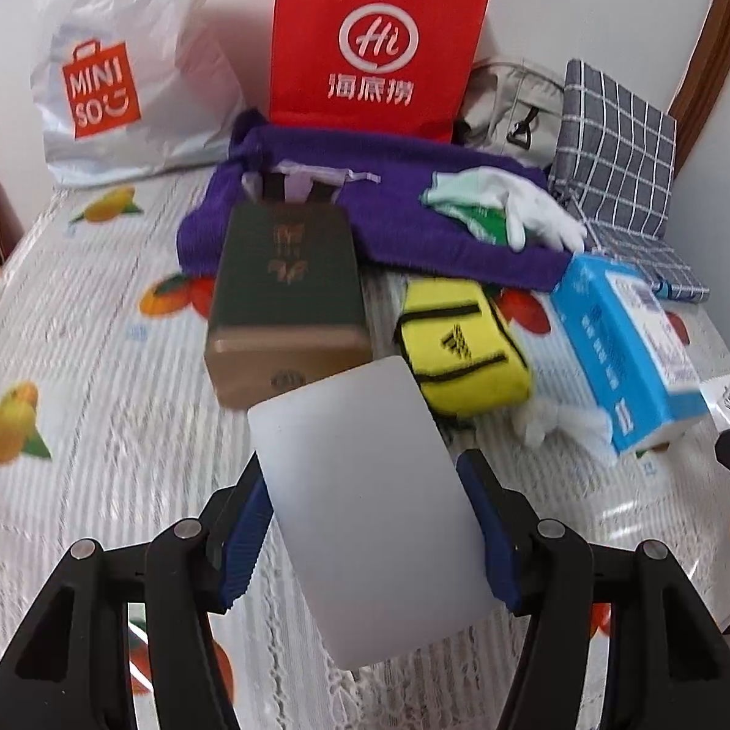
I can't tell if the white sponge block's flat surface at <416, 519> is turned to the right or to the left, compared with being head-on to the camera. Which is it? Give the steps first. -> Normal (right, down, forward): [0.11, -0.42, -0.90]
Result: To the right.
